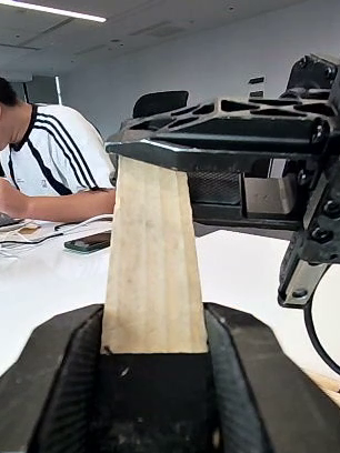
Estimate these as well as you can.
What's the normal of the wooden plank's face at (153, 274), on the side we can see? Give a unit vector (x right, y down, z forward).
[0.08, -0.74, -0.67]
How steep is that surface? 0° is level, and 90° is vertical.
29 degrees.
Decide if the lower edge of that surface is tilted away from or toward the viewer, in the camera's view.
Toward the viewer.
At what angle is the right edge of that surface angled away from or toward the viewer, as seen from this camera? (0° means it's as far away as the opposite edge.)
3 degrees away from the viewer.
